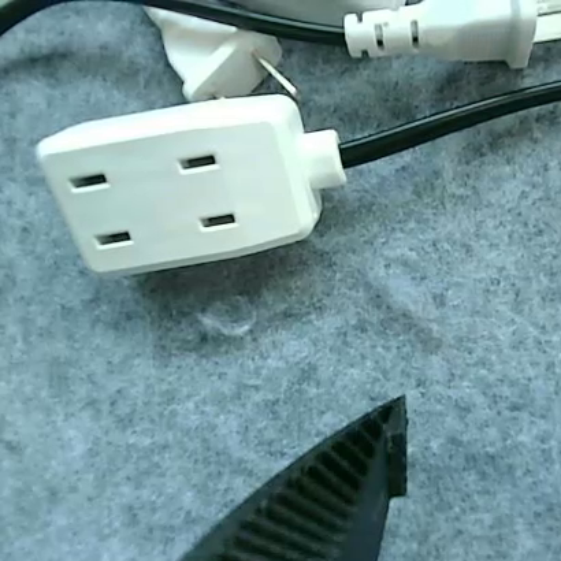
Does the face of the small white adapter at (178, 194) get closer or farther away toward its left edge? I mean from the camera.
farther away

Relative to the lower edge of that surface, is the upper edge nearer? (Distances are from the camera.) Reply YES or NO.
YES

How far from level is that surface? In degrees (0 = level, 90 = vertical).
33 deg

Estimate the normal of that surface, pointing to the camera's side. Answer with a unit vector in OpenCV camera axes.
[-0.19, 0.41, -0.89]

